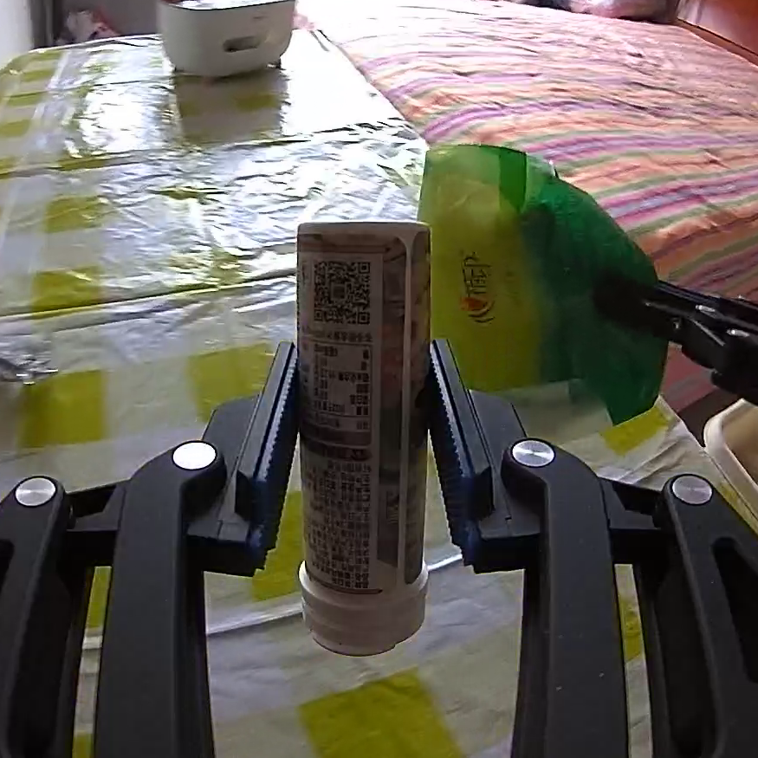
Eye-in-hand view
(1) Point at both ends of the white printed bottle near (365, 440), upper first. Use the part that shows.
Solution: (361, 222) and (369, 654)
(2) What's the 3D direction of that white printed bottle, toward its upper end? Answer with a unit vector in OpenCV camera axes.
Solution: x=-0.02, y=-0.99, z=-0.14
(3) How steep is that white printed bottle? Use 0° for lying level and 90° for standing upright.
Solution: 47 deg
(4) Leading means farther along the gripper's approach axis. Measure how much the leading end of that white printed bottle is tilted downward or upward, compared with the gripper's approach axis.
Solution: 65 deg up
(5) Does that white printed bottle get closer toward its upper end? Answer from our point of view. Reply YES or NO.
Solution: YES
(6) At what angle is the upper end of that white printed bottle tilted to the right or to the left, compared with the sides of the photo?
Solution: 1 deg left
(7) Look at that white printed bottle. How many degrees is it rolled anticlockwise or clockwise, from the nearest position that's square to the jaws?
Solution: 1 deg anticlockwise
